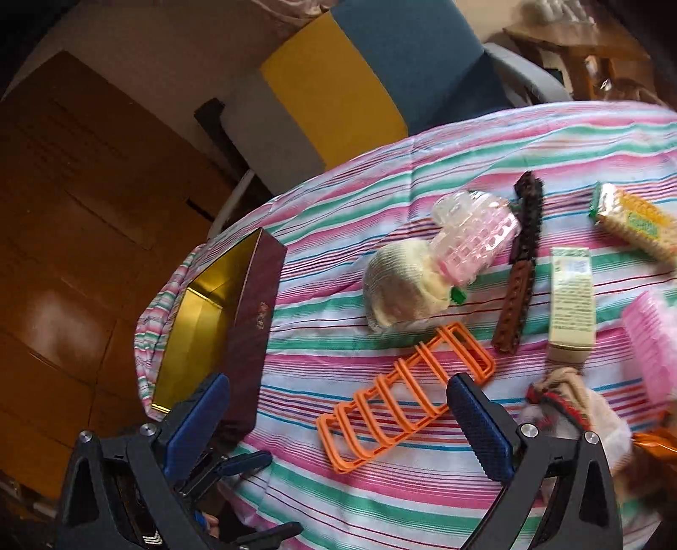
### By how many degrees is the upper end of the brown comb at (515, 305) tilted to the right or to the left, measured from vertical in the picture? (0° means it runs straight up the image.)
Right by 13°.

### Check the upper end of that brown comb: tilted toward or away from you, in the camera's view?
Away.

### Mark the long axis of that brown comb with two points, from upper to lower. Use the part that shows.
(524, 258) and (503, 352)

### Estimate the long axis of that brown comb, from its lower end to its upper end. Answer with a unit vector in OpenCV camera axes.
x=0.40, y=-0.89, z=0.21

